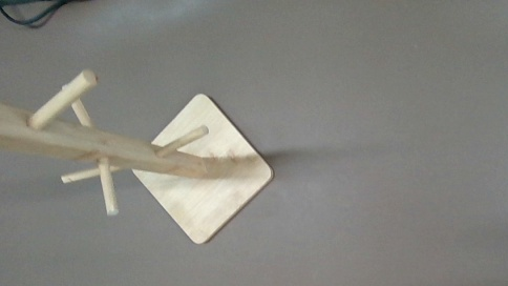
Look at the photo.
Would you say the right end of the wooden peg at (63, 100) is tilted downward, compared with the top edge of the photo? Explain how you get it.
Ends: right (94, 74); left (30, 127)
Result: no
